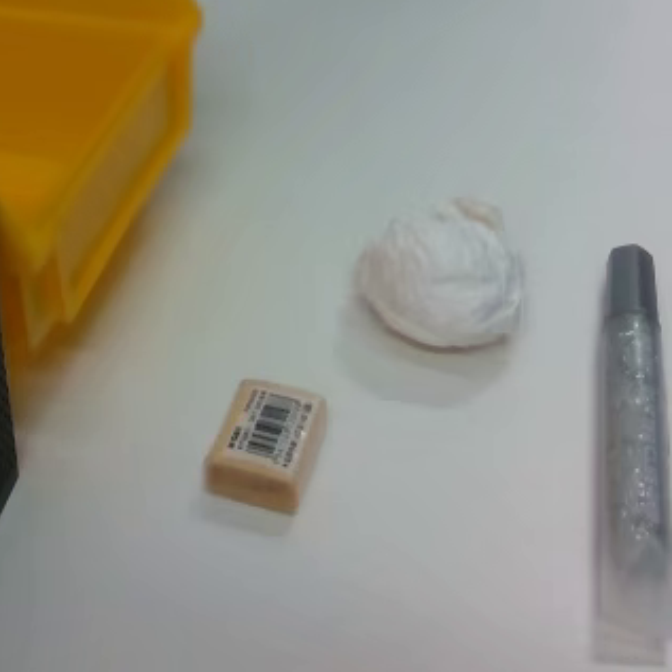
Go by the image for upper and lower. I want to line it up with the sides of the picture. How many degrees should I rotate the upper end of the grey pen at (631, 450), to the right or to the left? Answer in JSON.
{"turn": "right", "degrees": 1}
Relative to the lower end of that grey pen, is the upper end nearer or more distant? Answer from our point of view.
More distant
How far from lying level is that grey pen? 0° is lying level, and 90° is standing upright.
4°
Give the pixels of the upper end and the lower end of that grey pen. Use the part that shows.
(627, 244) and (633, 666)
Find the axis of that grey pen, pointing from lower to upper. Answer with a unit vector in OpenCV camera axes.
[0.16, -0.67, 0.72]
